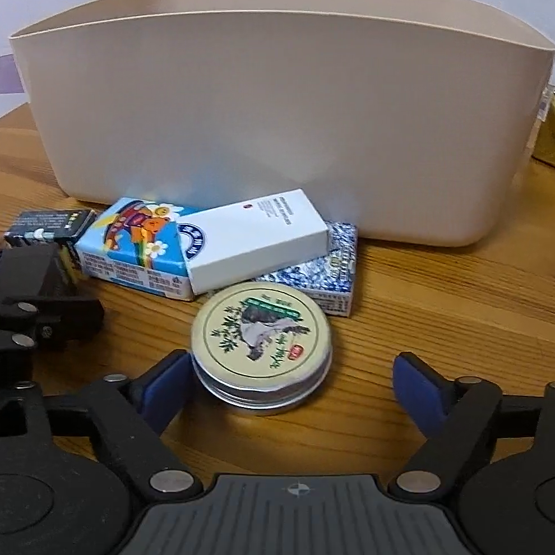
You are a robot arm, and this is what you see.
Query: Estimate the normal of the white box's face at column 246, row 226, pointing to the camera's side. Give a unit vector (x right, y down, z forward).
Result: x=-0.03, y=-0.64, z=-0.77
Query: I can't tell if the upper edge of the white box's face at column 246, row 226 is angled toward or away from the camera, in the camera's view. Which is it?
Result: Away from the camera.
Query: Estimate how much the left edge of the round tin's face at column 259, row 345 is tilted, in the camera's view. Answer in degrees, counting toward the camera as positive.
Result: -2
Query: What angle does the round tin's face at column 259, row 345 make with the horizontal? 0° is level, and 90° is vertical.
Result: 2 degrees.
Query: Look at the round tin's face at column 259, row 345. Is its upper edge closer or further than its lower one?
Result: Further.
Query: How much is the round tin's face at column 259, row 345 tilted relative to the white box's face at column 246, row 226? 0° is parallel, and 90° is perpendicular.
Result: 4 degrees.
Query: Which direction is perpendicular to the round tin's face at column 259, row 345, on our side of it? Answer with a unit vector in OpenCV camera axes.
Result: x=0.00, y=-0.68, z=-0.73
